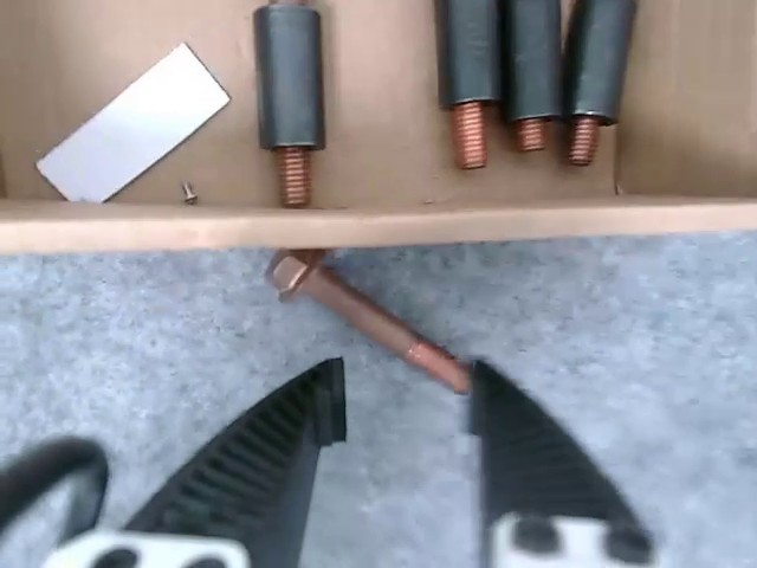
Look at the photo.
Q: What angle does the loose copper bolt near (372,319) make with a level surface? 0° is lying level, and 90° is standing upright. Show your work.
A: Ends: right (470,386); left (275,253)
Axis, left to right (right, down, forward): x=0.76, y=0.55, z=0.35
Up: x=0.24, y=0.15, z=-0.96
Result: 4 deg
